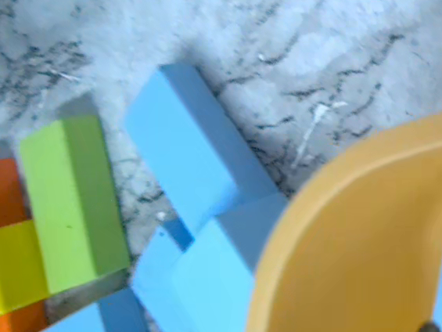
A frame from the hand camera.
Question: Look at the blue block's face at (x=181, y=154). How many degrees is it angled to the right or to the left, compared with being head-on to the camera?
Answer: left by 52°

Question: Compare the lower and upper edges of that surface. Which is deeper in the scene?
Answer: lower

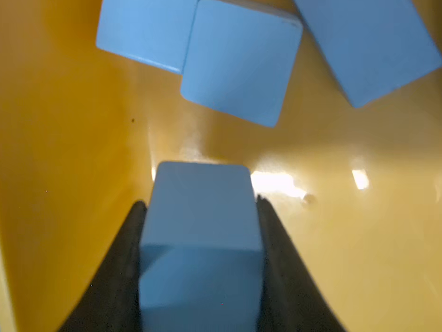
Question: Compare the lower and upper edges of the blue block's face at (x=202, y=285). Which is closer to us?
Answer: upper

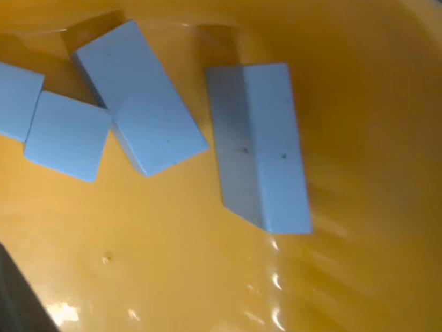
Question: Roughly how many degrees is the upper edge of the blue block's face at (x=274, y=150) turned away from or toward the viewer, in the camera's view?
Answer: toward by 7°

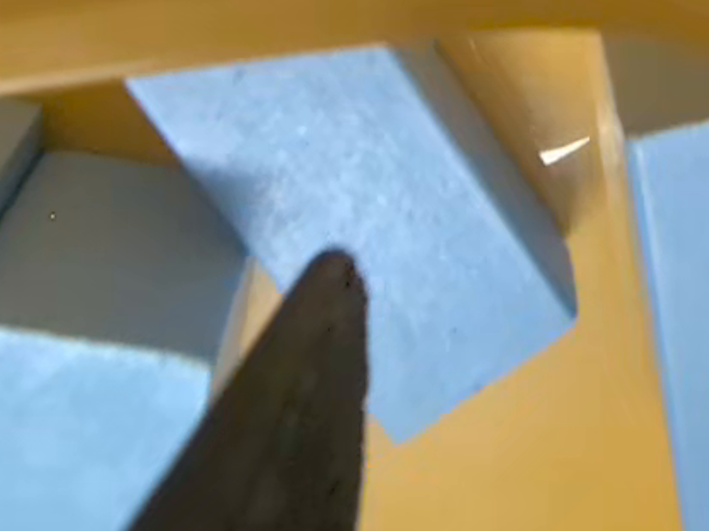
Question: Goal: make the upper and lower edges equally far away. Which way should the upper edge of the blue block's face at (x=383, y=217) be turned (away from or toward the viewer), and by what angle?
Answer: turn it away from the viewer by 34°

